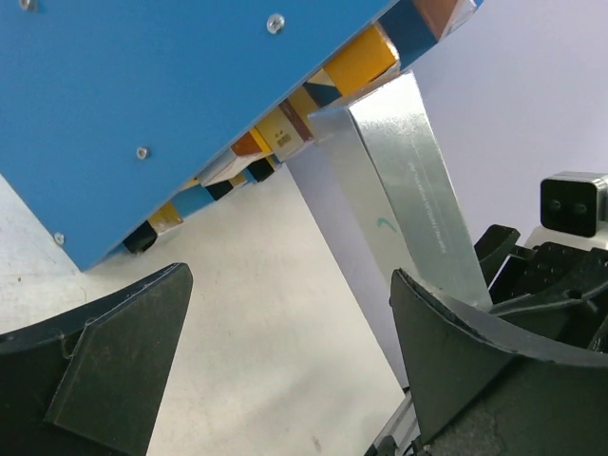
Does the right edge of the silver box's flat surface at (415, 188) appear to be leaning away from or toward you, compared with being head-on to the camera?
Away.

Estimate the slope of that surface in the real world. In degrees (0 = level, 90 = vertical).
56°.

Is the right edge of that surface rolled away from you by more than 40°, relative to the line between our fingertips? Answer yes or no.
No.

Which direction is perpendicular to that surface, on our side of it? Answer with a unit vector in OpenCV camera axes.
(0.36, 0.17, -0.91)

